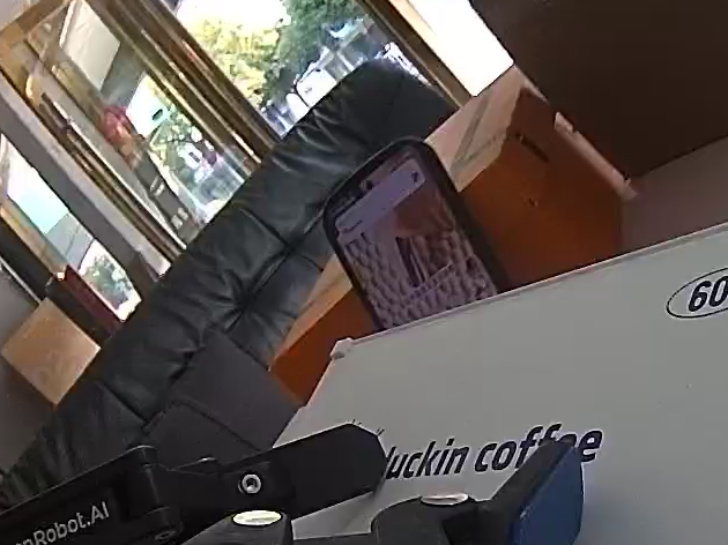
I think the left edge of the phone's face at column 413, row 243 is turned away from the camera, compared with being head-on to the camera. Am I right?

yes

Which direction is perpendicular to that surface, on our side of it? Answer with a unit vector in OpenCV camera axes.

[-0.56, 0.08, -0.83]

